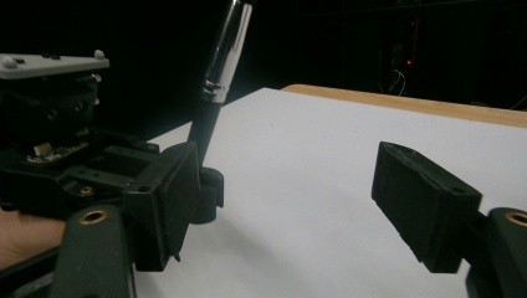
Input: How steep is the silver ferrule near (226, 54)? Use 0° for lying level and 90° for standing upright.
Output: 58°
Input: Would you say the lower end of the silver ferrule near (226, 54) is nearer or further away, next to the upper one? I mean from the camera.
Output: Further away
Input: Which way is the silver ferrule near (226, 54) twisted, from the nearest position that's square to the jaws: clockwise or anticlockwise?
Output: Clockwise
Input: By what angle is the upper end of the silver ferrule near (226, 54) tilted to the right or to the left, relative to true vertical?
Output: To the right by 32°
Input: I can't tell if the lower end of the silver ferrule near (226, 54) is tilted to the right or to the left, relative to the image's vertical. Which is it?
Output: To the left
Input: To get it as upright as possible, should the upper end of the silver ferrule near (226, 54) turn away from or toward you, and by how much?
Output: Turn it away from me by 2°
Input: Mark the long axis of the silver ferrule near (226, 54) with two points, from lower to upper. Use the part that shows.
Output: (210, 102) and (244, 1)
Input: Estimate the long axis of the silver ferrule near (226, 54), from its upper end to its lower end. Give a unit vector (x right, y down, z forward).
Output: (-0.38, 0.83, 0.41)
